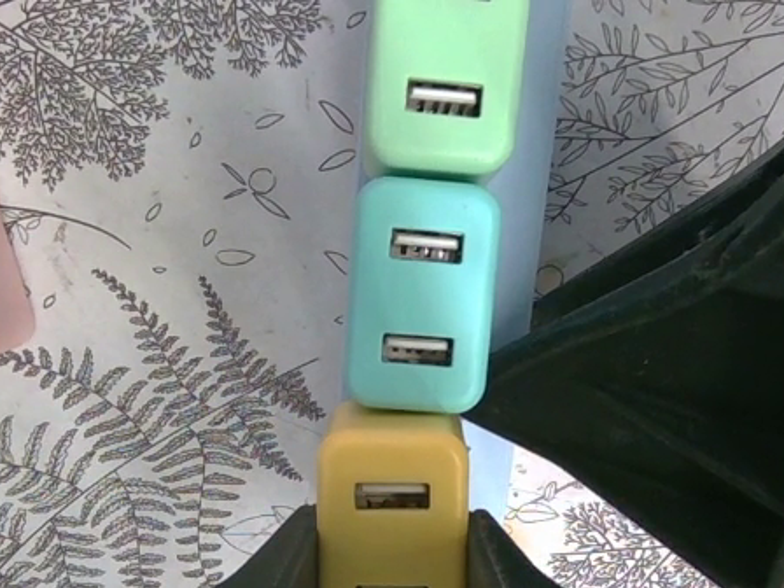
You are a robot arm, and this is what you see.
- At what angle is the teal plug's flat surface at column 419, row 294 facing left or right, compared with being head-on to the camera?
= right by 4 deg
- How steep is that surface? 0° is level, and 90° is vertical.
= 4 deg
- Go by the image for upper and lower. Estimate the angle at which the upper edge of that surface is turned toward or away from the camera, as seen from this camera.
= 0 deg
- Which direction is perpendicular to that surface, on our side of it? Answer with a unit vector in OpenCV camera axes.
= x=0.04, y=-0.01, z=-1.00
